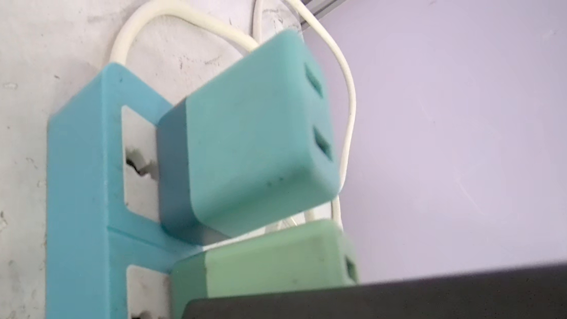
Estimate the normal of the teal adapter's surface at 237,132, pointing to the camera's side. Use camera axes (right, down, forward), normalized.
x=-0.34, y=-0.39, z=-0.85
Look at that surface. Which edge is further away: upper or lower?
Upper.
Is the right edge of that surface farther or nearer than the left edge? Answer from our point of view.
Nearer.
